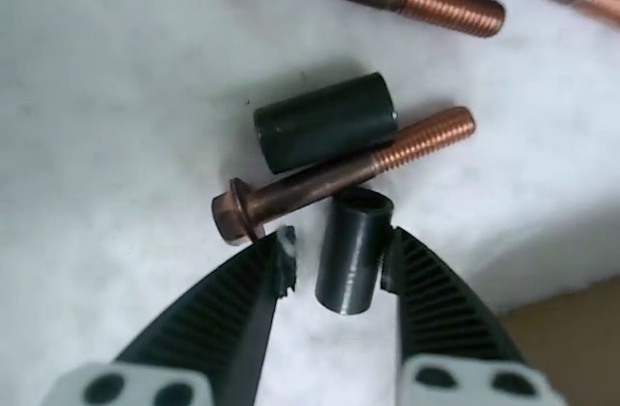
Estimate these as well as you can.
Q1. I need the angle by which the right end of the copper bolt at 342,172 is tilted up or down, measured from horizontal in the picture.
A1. 23 deg up.

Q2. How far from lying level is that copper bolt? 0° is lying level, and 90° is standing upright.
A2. 1 deg.

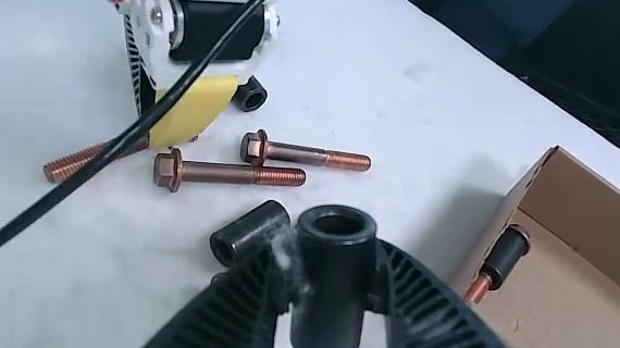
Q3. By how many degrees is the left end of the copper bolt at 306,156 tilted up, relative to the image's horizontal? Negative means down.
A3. 8

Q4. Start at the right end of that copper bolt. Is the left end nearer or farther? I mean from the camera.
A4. Nearer.

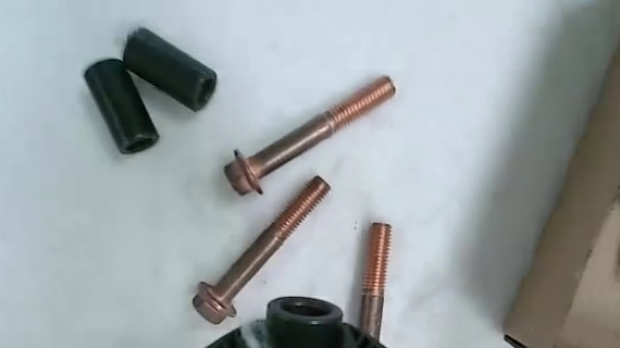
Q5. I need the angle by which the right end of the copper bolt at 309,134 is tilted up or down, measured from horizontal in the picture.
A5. 32 deg up.

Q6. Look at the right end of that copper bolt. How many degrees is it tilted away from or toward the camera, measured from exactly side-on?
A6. 1 deg toward the camera.

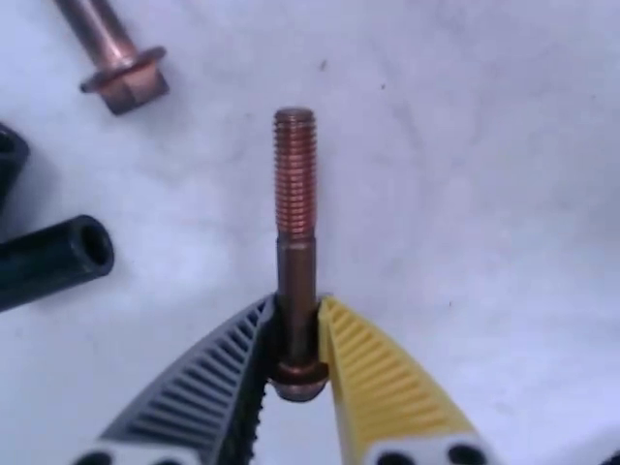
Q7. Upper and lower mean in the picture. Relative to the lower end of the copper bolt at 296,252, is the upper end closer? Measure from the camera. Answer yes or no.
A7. Yes.

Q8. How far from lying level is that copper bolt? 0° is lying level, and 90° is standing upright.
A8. 10 deg.

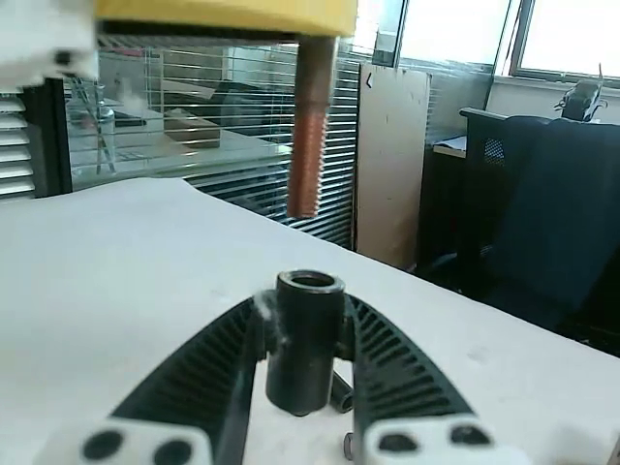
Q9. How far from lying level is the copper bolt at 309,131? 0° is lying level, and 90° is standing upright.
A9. 80 deg.

